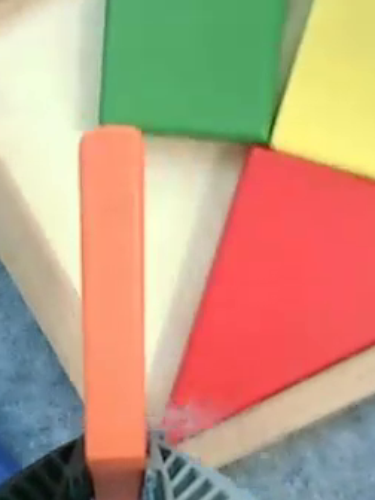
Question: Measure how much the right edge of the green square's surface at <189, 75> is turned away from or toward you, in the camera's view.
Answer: 3 degrees toward me

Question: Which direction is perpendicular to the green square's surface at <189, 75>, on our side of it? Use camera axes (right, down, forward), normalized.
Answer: [-0.05, 0.09, -0.99]

